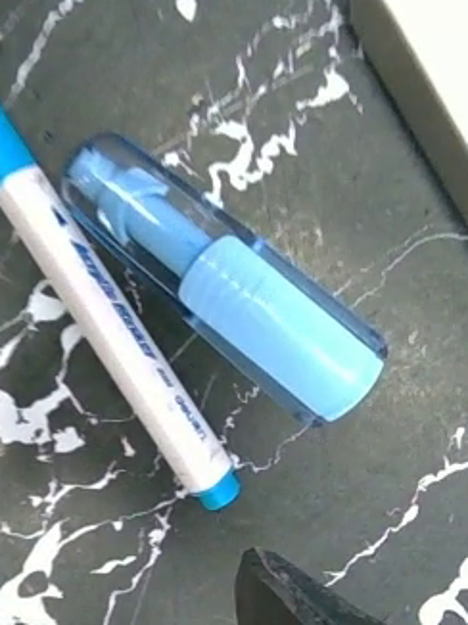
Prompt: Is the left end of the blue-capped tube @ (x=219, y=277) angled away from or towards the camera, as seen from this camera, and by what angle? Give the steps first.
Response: Ends: left (x=77, y=153); right (x=360, y=401)
Axis, right to left (right, down, forward): [-0.75, -0.66, 0.02]
Result: 4° away from the camera

